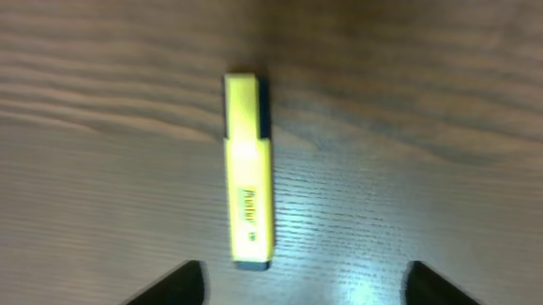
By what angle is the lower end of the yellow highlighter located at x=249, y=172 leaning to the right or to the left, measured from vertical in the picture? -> 3 degrees right
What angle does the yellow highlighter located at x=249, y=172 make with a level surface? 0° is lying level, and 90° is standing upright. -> 0 degrees
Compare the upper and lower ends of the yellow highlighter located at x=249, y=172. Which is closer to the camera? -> Upper
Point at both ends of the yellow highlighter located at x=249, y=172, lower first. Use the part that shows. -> x=254, y=271 and x=245, y=73
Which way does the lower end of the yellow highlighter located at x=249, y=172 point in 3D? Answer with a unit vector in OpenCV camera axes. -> (0.03, 0.98, 0.21)
